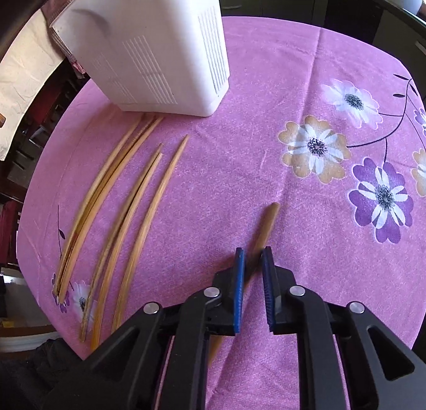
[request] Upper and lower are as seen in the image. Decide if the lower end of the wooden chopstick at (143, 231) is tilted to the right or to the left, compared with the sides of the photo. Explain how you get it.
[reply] Ends: lower (115, 333); upper (189, 135)
Result: To the left
